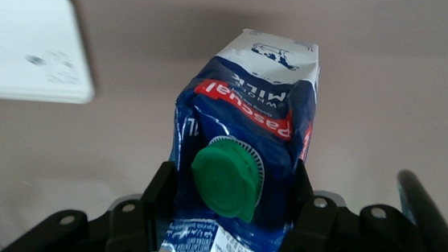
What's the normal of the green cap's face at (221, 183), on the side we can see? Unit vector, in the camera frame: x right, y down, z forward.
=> x=-0.48, y=0.36, z=-0.80
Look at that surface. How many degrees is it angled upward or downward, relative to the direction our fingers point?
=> 5 degrees downward
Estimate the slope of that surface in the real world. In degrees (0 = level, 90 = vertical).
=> 23 degrees
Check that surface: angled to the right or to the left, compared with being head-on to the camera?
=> to the left
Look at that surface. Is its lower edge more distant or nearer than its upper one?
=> more distant
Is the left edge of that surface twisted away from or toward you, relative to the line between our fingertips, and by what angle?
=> 25 degrees away from me
